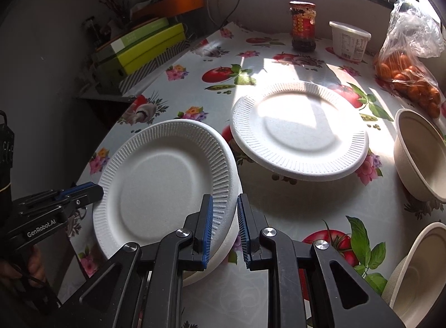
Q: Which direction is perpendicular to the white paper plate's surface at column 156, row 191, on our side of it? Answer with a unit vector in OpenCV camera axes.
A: (-0.24, -0.48, -0.85)
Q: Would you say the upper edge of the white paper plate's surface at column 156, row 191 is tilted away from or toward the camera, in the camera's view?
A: away from the camera
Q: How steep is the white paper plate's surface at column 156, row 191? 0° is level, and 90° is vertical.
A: 5°
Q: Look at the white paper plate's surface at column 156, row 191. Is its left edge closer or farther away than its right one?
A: farther away
